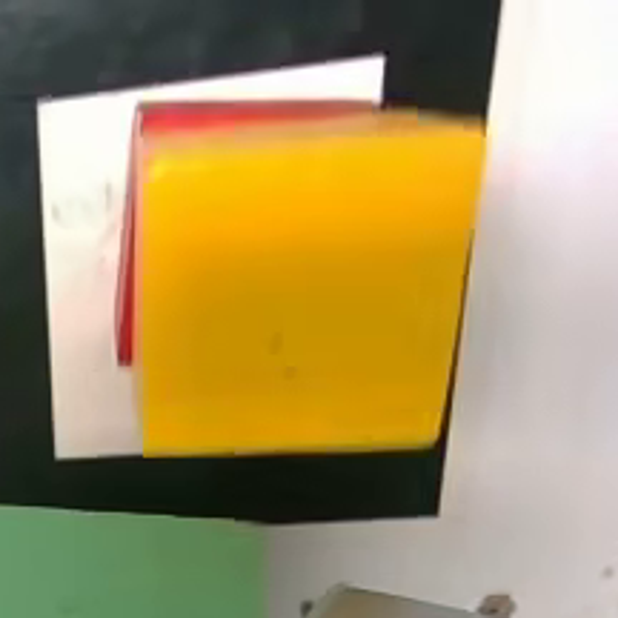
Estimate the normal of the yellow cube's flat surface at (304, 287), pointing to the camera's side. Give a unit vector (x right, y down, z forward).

[0.13, 0.23, -0.97]

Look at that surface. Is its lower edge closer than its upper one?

No

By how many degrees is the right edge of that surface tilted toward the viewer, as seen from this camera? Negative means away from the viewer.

-8

